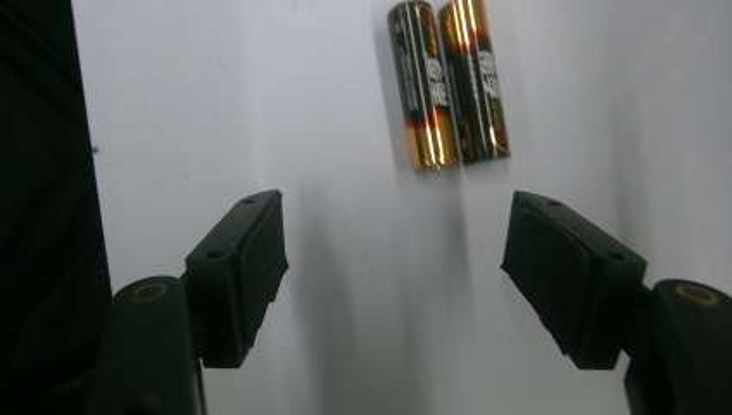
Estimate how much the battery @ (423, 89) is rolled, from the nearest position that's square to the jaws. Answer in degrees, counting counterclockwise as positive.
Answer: 10
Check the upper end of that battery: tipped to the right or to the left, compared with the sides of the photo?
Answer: to the left
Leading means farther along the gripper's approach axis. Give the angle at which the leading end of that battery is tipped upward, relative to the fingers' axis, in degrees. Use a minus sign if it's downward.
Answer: 70
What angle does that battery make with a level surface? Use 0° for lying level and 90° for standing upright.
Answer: 2°
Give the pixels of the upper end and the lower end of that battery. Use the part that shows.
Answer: (407, 1) and (437, 168)
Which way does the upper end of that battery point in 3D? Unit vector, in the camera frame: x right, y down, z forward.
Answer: [-0.17, -0.99, 0.03]
